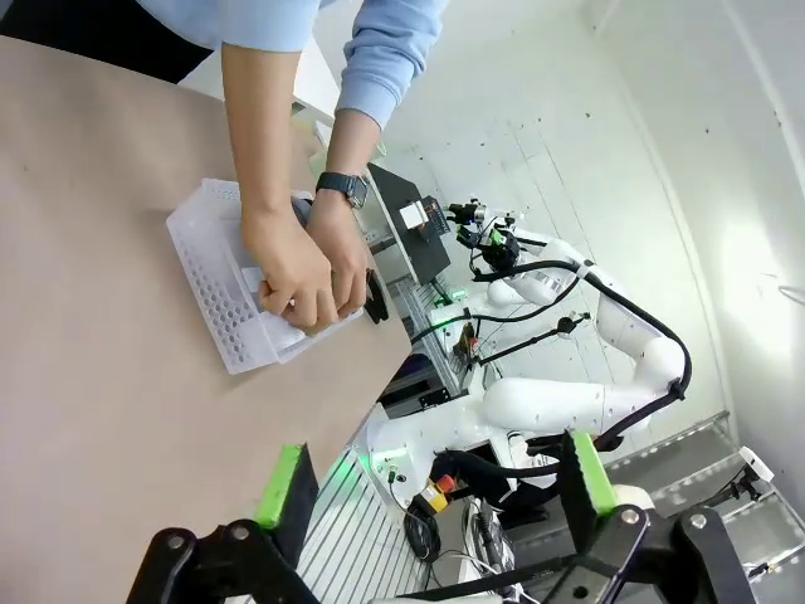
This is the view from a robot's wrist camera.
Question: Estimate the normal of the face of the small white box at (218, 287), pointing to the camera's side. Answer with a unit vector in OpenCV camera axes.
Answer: [-0.35, 0.23, -0.91]

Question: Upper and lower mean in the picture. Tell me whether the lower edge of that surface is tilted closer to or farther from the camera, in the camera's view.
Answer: Farther.

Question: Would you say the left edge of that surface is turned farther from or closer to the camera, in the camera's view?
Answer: Farther.

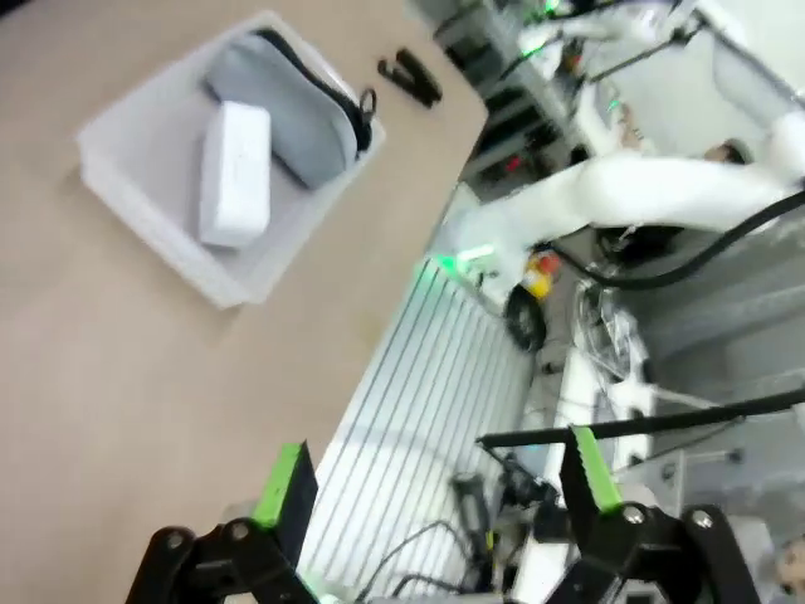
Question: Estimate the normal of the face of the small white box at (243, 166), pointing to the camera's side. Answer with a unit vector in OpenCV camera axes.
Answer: [0.65, -0.22, -0.72]

